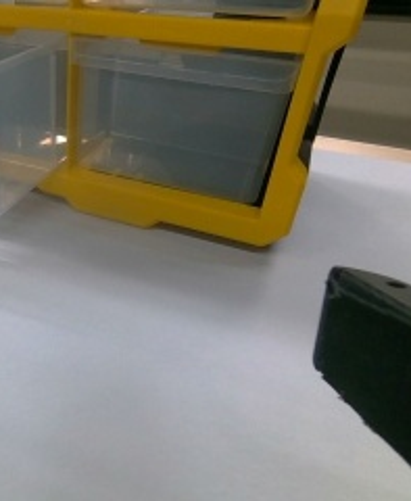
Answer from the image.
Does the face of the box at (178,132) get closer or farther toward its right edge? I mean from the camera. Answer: Closer
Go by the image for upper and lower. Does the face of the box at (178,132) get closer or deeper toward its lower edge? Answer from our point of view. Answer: Deeper
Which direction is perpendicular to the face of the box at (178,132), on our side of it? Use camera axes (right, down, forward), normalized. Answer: (-0.21, 0.51, -0.83)
